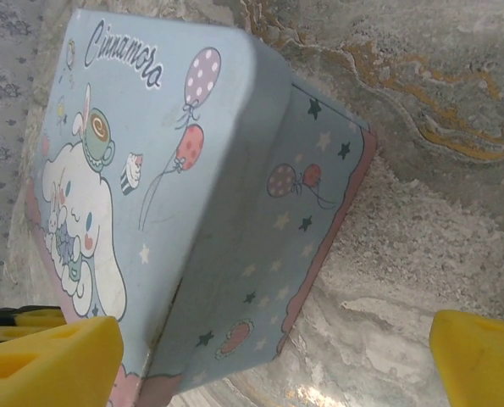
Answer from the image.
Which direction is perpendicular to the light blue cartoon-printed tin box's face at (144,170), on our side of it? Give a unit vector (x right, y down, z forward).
[-0.70, -0.09, -0.71]

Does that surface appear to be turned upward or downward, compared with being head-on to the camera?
Up.

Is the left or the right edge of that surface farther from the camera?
Left.

